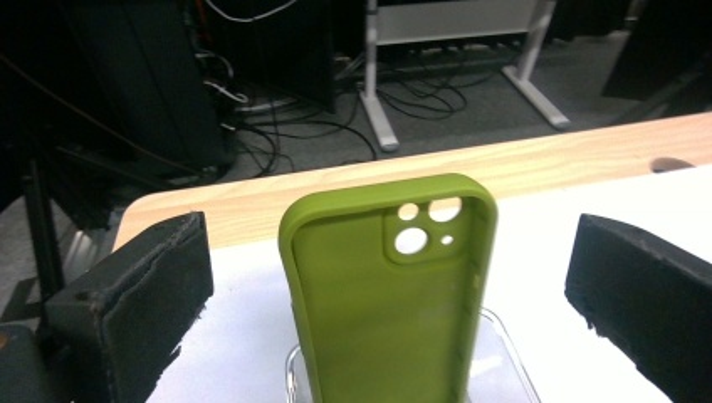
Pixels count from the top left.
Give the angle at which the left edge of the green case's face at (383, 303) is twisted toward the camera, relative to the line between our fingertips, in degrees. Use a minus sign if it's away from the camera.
9
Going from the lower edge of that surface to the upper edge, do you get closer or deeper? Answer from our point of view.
closer
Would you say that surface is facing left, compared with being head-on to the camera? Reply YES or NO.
NO
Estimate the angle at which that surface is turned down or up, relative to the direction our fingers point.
11° down
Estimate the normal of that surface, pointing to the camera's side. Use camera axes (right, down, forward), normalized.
[0.16, 0.47, -0.87]
